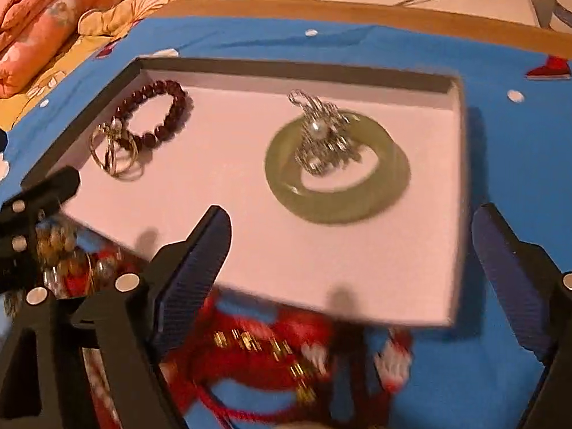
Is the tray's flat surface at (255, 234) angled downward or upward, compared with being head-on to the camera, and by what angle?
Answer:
Upward by 31°
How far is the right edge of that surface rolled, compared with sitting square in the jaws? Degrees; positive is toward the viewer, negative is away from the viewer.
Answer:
3
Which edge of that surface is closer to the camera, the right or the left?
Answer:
The right edge
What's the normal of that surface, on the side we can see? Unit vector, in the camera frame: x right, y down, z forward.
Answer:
x=-0.19, y=-0.54, z=-0.82
